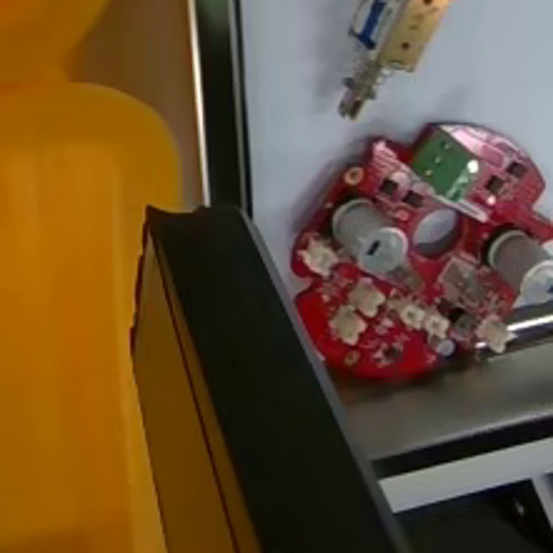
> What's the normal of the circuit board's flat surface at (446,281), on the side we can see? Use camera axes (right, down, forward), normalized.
x=0.45, y=0.59, z=-0.67
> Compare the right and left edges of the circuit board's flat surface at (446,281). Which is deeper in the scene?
the right edge
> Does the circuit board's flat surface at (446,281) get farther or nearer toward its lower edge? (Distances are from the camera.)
farther
